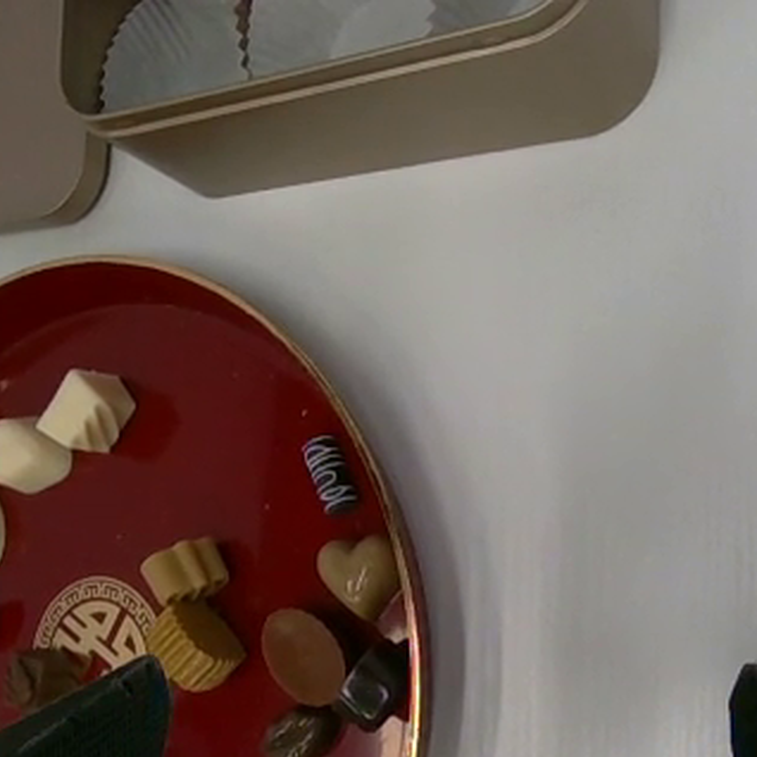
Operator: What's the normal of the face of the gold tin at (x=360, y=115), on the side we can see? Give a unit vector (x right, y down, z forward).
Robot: (-0.05, 0.97, -0.23)
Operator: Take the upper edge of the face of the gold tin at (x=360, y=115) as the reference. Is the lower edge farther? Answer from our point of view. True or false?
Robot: True
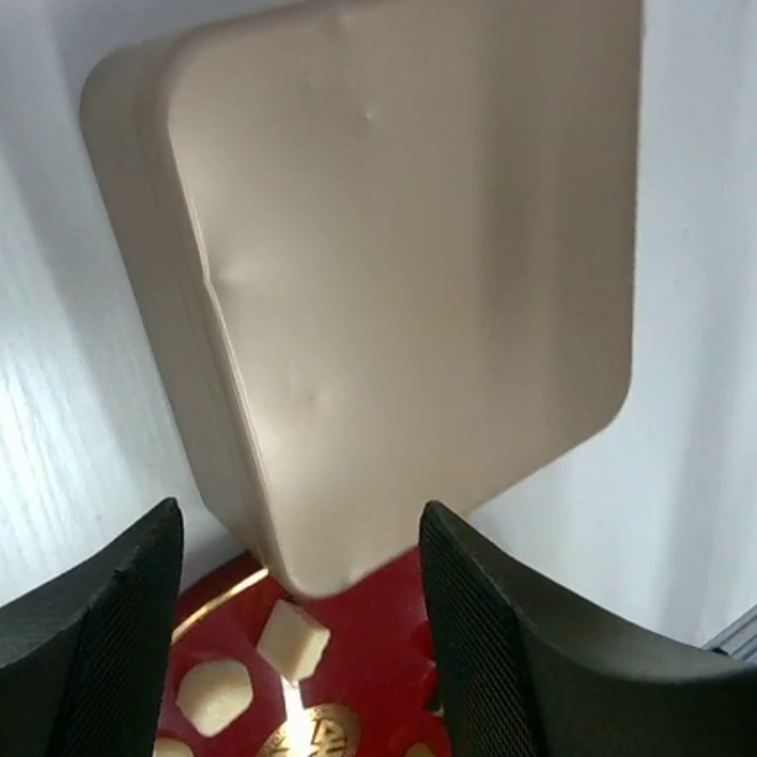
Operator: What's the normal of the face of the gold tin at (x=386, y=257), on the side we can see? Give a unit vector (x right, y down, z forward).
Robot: (0.59, 0.27, -0.76)
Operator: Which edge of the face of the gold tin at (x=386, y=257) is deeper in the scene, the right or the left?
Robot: Right
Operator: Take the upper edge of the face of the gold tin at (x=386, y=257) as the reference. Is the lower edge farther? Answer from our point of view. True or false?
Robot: True
